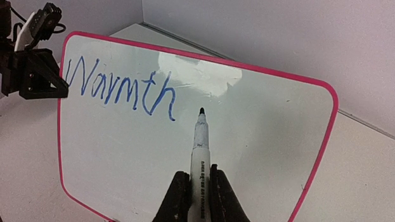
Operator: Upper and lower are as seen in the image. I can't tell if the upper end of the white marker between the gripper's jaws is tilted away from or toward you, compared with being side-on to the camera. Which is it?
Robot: away
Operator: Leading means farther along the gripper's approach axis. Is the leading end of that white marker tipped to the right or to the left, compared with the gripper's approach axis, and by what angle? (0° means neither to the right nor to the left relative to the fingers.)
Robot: 1° right
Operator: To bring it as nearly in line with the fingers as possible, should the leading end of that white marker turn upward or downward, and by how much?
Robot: turn it 7° up
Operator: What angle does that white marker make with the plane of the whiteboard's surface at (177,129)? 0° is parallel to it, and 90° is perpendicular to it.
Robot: 70°
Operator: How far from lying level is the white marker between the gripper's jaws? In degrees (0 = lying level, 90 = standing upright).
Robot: 18°
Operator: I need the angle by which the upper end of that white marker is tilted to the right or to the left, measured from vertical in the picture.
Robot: 0°
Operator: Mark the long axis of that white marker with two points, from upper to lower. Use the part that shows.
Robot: (201,108) and (200,221)
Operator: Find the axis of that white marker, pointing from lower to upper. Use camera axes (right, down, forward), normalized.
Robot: [0.02, -0.50, 0.87]
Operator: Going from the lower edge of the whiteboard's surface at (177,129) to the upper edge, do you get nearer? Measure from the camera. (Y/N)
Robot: Y
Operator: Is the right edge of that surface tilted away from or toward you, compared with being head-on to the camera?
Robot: toward
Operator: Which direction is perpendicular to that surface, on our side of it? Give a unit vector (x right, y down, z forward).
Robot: [-0.25, 0.24, -0.94]
